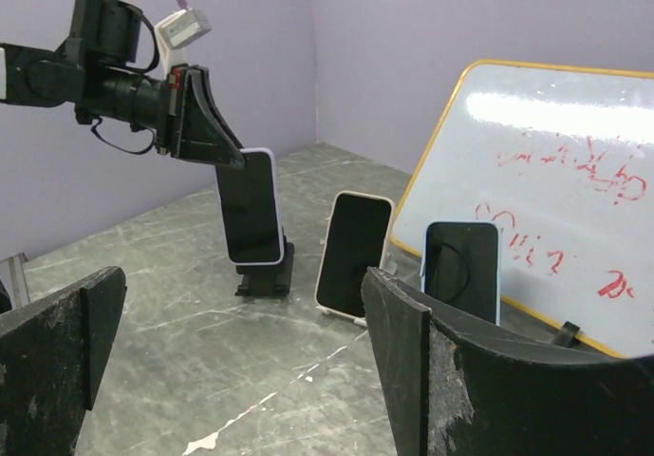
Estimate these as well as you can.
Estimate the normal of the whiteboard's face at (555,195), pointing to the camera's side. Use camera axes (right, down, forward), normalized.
x=-0.61, y=-0.18, z=-0.77
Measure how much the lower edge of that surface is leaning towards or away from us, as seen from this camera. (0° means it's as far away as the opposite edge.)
towards us by 14 degrees
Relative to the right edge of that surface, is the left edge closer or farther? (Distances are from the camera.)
farther
